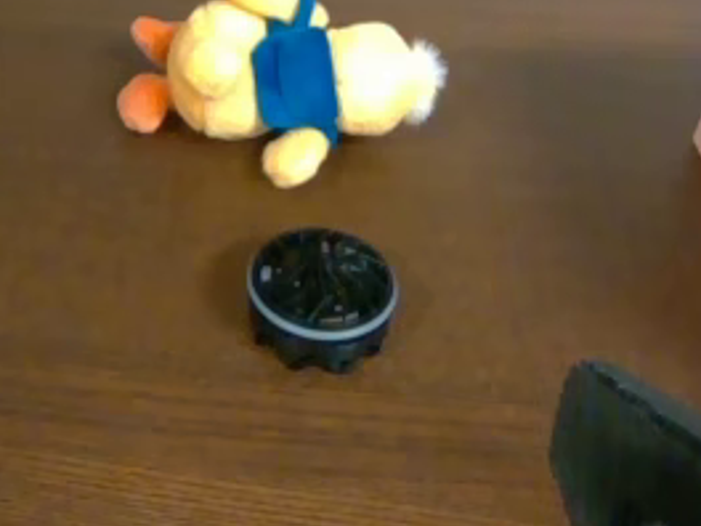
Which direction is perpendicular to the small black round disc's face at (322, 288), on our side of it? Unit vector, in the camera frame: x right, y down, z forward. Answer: [0.08, -0.67, -0.74]
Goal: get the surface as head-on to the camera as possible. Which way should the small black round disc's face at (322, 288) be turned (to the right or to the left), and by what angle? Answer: turn it 4° to the left
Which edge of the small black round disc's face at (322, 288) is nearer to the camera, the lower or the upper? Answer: the lower edge
